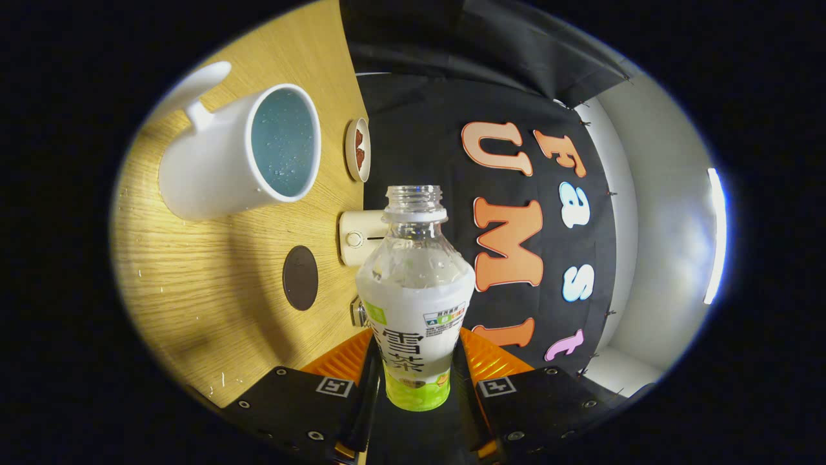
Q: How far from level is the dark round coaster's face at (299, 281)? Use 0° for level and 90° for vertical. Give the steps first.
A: Normal (right, down, forward): (0.98, -0.03, -0.18)
Up: (0.99, -0.07, -0.13)
Result: 3 deg
